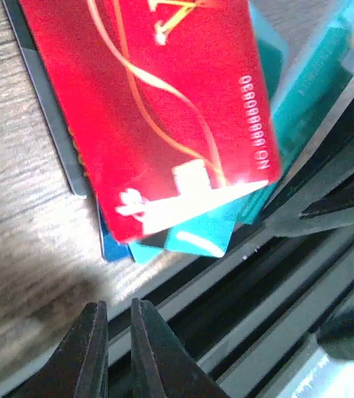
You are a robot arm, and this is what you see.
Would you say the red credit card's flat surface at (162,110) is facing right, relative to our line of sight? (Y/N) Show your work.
Normal (right, down, forward): x=0.27, y=0.30, z=-0.92
Result: Y

